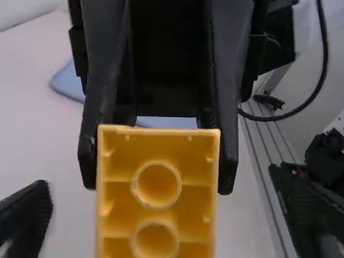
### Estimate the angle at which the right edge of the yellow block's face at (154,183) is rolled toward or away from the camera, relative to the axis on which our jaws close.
Toward by 1 deg.

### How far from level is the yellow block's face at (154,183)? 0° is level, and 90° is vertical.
57 deg.

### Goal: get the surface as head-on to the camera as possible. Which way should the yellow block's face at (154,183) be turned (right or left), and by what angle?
Turn it right by 4 deg.

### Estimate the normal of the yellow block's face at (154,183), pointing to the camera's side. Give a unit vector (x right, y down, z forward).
[-0.01, 0.00, -1.00]

